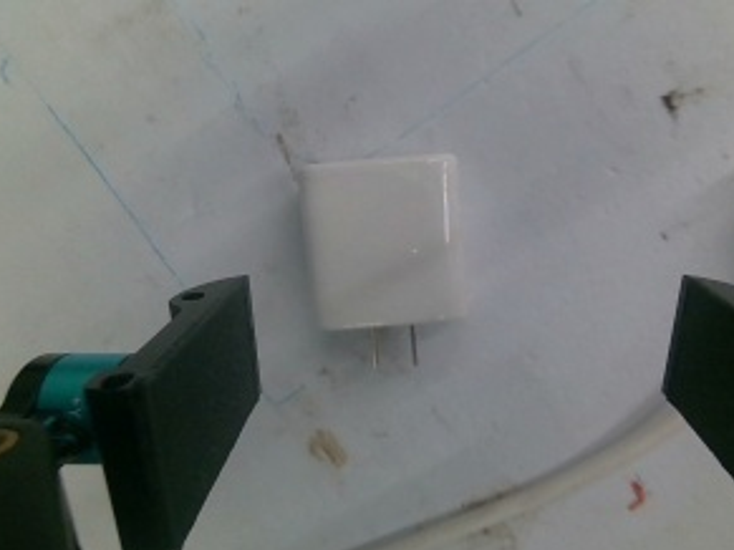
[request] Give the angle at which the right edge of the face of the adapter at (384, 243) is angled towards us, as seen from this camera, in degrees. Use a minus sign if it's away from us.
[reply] 4
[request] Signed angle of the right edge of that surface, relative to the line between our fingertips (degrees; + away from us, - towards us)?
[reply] -1
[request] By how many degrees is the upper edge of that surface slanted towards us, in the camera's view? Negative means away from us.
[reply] 2
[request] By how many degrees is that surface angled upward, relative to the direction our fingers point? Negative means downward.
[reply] 10
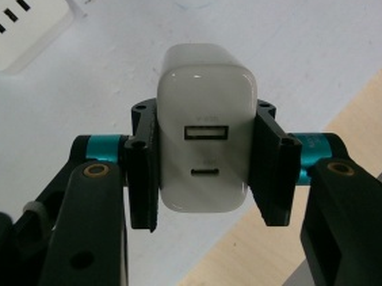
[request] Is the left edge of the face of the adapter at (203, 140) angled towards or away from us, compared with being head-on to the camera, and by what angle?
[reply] towards by 7°
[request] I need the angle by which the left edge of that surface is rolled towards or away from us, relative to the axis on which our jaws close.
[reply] towards by 1°
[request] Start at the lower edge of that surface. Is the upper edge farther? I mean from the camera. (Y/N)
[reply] N
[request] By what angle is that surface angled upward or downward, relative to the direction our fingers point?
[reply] 0°
